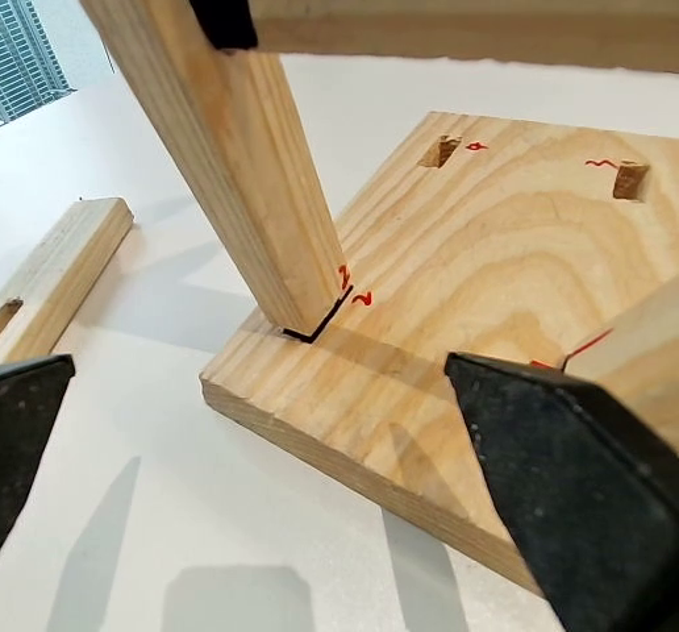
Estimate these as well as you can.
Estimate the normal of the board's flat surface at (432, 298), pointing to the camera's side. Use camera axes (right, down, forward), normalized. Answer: (-0.07, -0.65, -0.76)
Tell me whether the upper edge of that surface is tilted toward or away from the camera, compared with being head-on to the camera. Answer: Away.
